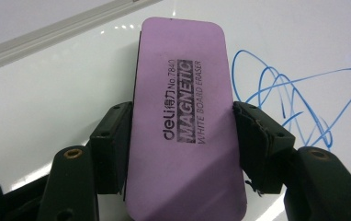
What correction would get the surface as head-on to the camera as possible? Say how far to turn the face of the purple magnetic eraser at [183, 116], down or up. Turn it down by 19°.
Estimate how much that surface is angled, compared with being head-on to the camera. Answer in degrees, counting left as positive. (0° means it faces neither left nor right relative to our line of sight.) -10
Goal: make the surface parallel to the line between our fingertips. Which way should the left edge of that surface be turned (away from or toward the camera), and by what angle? Turn it away from the camera by 4°.
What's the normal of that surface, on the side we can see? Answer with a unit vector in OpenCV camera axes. [0.12, -0.35, -0.93]
